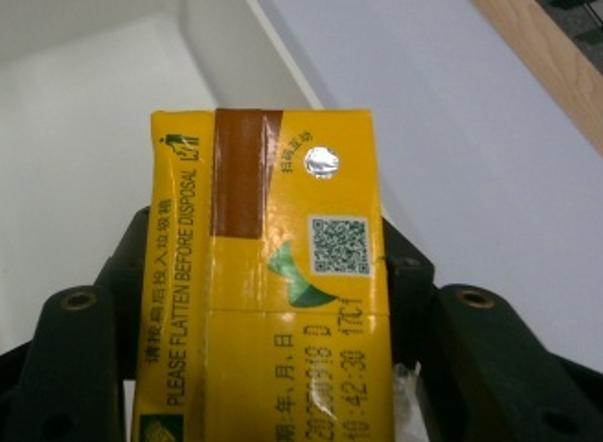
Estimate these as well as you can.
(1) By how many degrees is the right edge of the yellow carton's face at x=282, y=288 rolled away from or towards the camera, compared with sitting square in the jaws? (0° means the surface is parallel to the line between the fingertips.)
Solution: towards by 1°
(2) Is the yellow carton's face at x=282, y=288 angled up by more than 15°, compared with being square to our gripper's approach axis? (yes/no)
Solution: yes
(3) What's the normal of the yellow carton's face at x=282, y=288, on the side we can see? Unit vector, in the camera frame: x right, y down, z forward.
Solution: x=0.15, y=-0.26, z=-0.95
